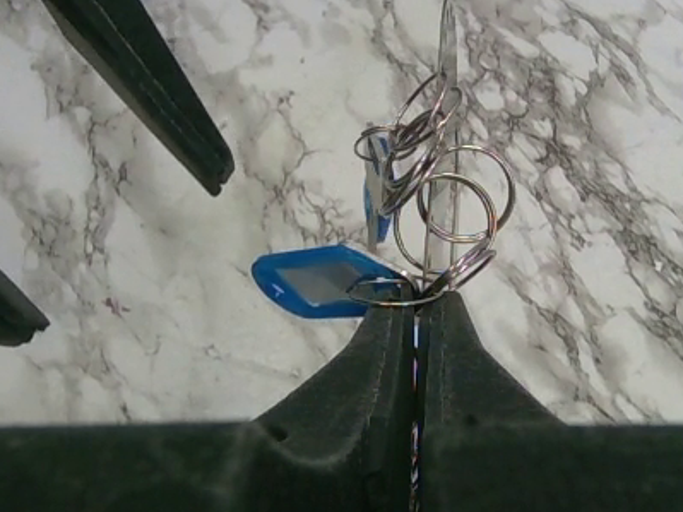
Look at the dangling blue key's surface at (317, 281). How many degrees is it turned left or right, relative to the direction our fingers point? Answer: 23 degrees left
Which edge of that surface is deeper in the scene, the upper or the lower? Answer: lower
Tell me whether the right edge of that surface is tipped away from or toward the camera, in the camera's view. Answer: toward
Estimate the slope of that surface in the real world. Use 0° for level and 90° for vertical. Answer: 84 degrees
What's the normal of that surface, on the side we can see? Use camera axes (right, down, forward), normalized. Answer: x=-0.49, y=0.67, z=-0.56
